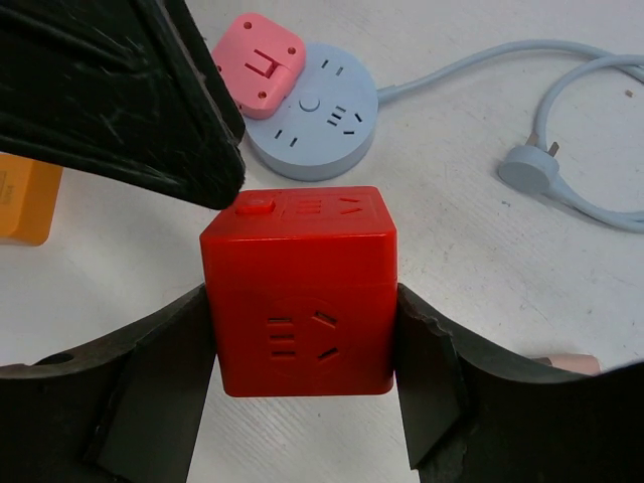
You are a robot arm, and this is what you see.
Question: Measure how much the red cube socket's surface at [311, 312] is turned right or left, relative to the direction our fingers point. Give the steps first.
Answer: Normal (right, down, forward): (-0.02, 0.36, -0.93)
Fingers: (0.01, -0.77, 0.64)
Result: 1° left

